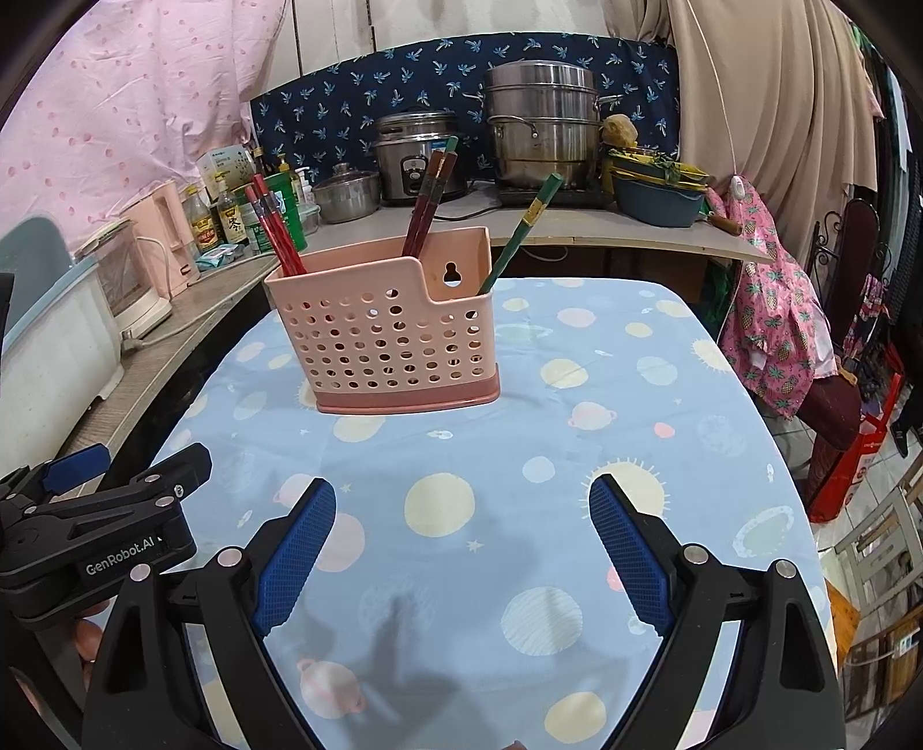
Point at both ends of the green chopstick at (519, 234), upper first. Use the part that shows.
(558, 174) and (481, 295)

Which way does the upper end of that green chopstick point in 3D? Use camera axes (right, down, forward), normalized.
x=0.34, y=-0.47, z=-0.81

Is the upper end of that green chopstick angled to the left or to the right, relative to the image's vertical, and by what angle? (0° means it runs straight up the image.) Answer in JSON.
{"direction": "right", "degrees": 32}

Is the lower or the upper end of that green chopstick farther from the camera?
Lower

